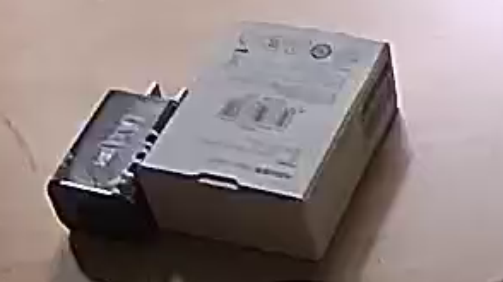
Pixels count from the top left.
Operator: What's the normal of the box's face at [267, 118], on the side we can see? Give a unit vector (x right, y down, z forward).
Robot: [-0.22, -0.75, -0.62]
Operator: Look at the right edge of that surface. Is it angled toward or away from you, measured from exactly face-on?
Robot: Toward
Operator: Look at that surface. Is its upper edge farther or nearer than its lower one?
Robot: Farther
